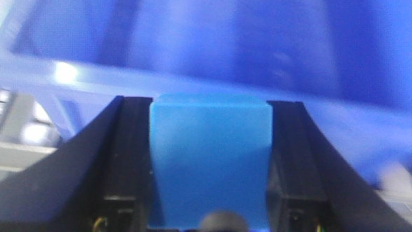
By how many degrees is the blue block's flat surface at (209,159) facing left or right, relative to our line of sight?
Right by 5 degrees
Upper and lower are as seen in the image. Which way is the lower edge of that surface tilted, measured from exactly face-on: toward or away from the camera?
Away
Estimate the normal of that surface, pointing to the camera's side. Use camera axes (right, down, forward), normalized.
x=0.06, y=0.40, z=-0.91
